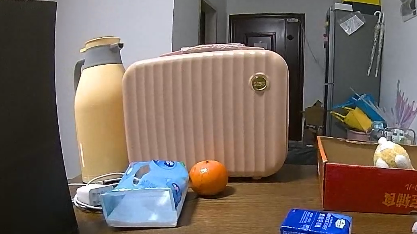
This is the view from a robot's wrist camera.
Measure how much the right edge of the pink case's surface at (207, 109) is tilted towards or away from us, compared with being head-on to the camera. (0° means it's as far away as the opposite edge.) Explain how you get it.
Normal (right, down, forward): [-0.23, 0.10, -0.97]
Result: towards us by 13 deg
